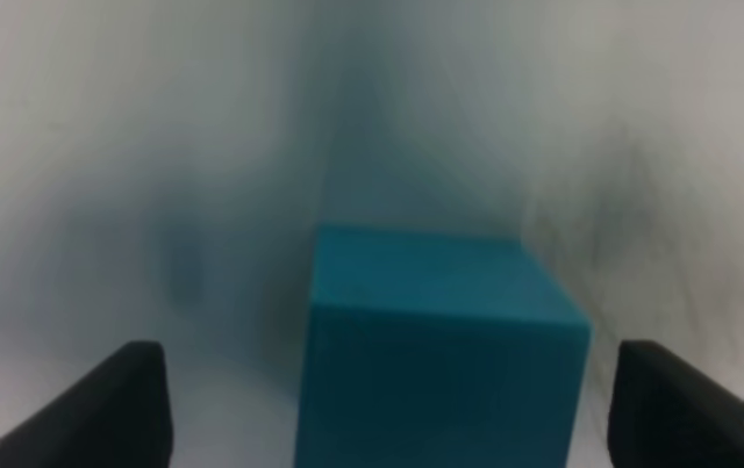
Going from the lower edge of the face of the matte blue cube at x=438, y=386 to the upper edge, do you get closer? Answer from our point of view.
yes

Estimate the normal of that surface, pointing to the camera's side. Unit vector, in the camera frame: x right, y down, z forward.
(0.07, 0.28, -0.96)

